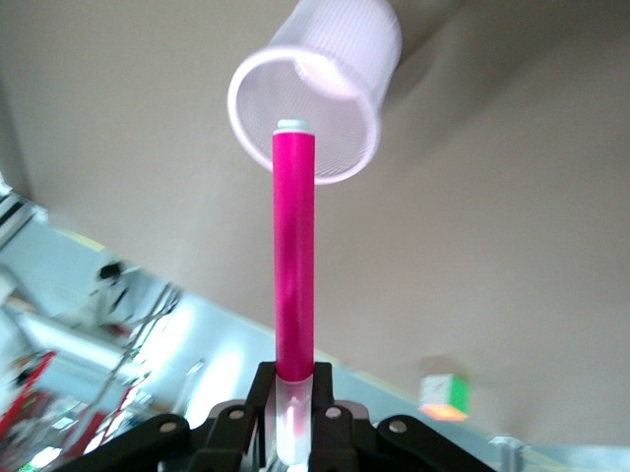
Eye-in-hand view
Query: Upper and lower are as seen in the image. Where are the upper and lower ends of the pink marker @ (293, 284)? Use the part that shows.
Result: (292, 120) and (294, 464)
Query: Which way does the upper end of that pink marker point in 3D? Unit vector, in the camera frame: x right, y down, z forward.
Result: (0.00, -0.99, -0.17)
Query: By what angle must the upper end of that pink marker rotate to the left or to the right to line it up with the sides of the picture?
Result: 0 degrees.
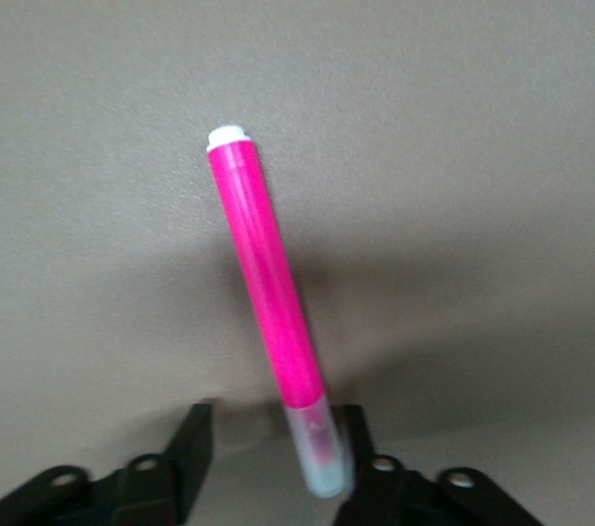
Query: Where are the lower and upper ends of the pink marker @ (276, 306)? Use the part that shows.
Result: (333, 495) and (222, 126)
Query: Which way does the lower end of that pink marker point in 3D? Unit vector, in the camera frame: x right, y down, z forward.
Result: (0.27, 0.95, 0.15)
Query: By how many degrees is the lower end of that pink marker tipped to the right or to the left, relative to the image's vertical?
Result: Right by 17 degrees.
